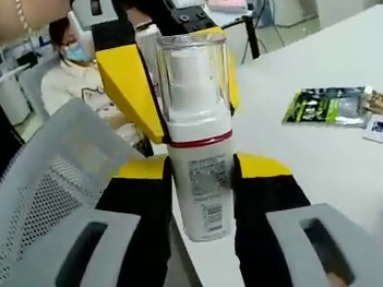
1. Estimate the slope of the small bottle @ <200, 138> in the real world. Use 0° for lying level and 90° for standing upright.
72°
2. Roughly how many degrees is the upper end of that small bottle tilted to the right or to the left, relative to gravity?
13° right
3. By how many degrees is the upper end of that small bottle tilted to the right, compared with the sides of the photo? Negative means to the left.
-6
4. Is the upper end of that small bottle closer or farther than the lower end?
closer
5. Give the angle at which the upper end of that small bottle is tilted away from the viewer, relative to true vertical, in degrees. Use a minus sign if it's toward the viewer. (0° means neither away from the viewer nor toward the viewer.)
12
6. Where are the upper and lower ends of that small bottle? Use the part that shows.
<191, 34> and <211, 240>
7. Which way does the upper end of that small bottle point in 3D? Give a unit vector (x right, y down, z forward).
[-0.09, -0.91, -0.40]
